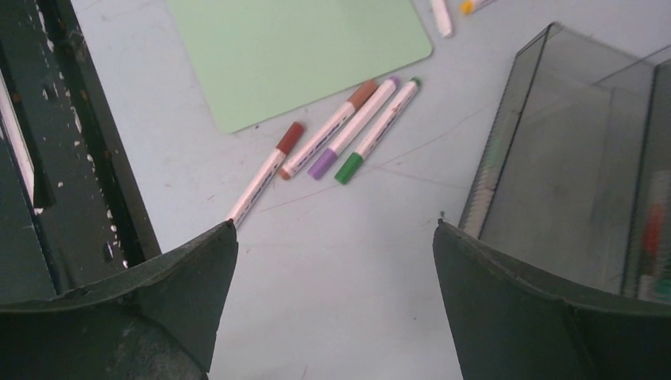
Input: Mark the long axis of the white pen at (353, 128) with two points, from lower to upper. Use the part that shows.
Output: (311, 177) and (396, 77)
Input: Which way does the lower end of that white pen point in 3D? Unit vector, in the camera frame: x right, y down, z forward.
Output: [-0.64, 0.76, -0.11]
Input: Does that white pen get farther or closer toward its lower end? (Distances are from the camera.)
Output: closer
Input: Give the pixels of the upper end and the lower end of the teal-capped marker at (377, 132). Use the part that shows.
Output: (418, 79) and (338, 182)
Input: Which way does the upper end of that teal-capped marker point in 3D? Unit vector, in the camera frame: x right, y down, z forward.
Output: [0.61, -0.79, 0.09]
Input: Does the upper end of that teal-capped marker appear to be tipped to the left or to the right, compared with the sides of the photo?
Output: right
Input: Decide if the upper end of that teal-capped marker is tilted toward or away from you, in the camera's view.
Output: away
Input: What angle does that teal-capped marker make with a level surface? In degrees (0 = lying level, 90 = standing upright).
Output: 0 deg
